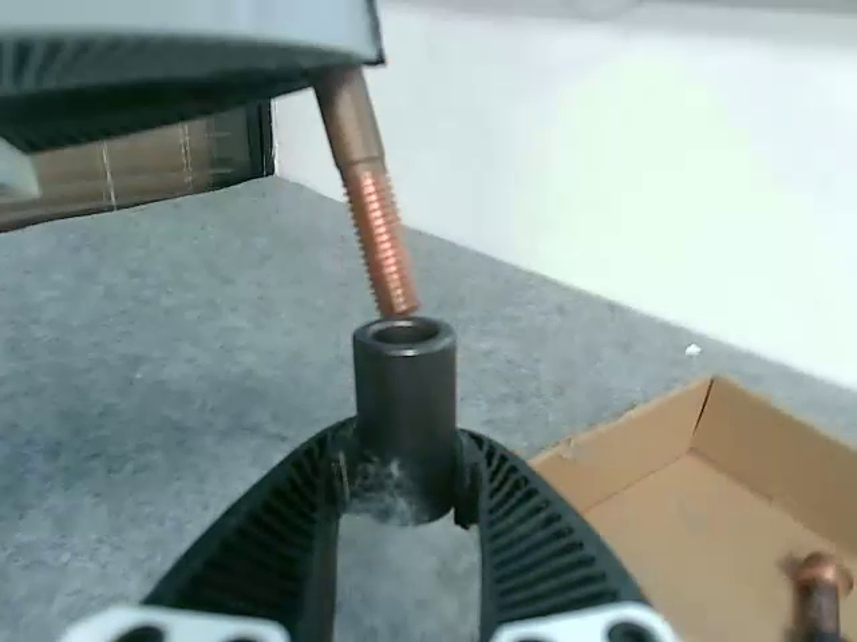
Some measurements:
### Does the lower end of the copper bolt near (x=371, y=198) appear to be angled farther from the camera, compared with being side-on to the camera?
Yes

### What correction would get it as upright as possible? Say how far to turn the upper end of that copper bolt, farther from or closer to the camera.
Turn it closer to the camera by 2°

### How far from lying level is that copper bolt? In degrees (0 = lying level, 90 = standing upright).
76°

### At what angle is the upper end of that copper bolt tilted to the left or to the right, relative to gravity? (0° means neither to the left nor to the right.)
To the left by 14°

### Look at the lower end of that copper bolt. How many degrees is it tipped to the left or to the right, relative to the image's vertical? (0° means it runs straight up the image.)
To the right by 14°

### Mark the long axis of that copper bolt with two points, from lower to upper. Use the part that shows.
(x=401, y=315) and (x=338, y=69)

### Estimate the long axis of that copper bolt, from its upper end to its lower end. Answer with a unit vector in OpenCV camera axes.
x=0.20, y=0.87, z=0.45

